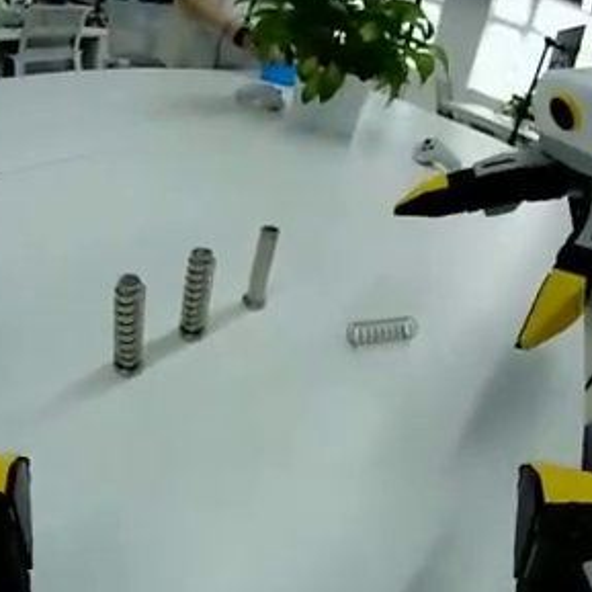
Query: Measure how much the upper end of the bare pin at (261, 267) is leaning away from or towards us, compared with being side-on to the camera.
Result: 32° towards
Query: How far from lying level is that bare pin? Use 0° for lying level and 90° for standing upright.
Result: 89°
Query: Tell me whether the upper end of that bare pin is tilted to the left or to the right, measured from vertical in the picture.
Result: Right
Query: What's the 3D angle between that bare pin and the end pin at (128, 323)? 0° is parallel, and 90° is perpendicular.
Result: 3°
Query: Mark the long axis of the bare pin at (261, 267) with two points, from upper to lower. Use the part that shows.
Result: (270, 225) and (253, 309)
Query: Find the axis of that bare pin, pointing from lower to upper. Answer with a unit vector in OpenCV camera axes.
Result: [0.22, -0.80, -0.56]
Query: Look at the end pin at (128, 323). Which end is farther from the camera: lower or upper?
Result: Lower
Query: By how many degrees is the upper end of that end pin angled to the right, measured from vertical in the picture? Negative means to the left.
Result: 2
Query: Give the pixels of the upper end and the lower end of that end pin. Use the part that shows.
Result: (131, 273) and (127, 374)
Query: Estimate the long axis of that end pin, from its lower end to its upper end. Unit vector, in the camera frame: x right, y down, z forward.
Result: [0.26, -0.80, -0.54]
